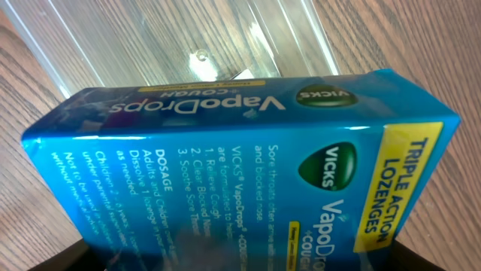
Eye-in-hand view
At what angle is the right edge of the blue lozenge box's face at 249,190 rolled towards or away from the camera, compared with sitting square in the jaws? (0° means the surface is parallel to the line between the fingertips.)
0°
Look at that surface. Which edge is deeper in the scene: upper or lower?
the lower edge
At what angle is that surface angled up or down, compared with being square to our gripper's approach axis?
down by 5°
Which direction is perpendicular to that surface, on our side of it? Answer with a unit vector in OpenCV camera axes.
[0.00, 0.50, -0.87]
